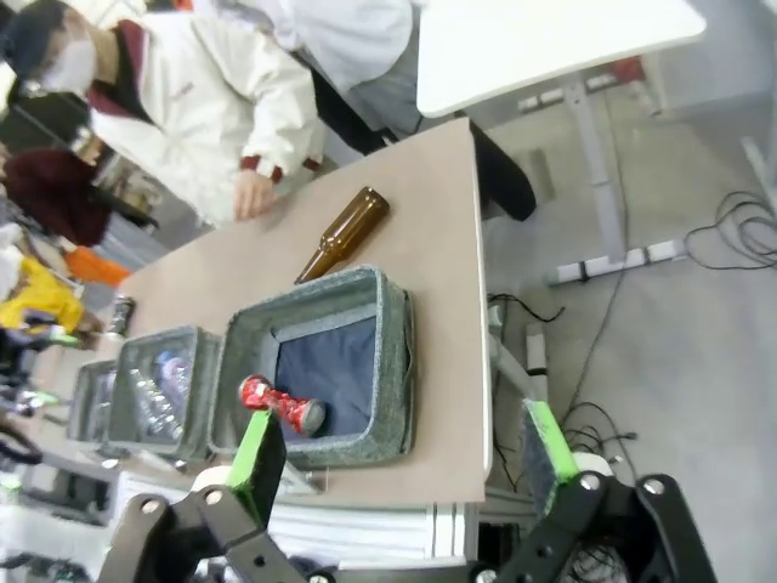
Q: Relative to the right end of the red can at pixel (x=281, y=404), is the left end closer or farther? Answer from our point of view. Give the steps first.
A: Ends: left (x=240, y=384); right (x=322, y=423)
Axis, right to left (right, down, forward): (-0.84, -0.17, 0.52)
Result: farther
